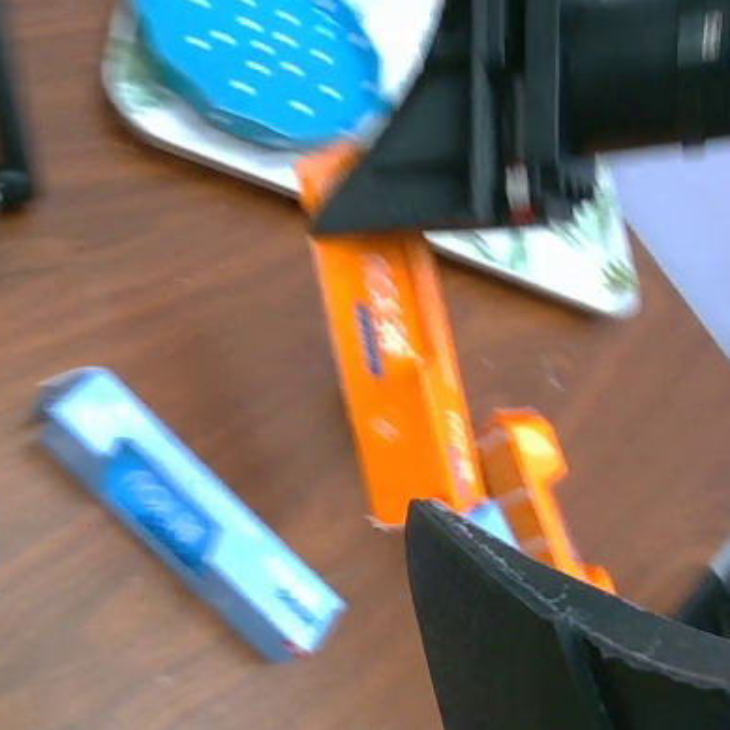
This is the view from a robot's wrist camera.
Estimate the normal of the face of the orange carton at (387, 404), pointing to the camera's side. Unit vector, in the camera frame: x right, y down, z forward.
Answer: [-0.39, 0.07, -0.92]
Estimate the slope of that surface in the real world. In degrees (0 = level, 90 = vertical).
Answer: 66 deg
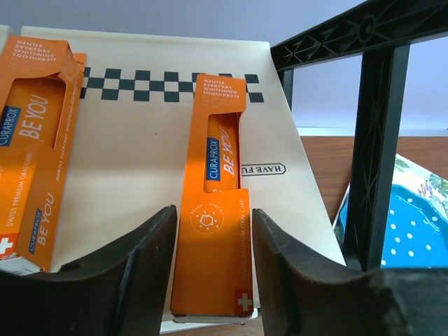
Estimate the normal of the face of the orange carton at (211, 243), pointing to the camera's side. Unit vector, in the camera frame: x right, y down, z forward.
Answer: [0.04, -0.58, -0.81]
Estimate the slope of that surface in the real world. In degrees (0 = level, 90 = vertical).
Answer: 6 deg
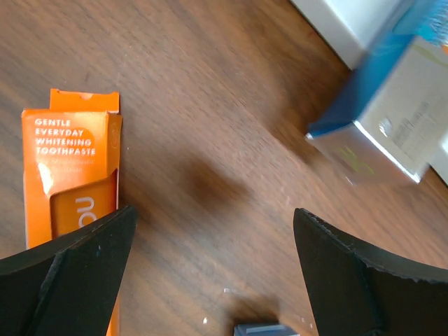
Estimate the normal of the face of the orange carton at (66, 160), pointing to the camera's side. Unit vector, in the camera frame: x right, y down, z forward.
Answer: [0.26, 0.06, -0.96]
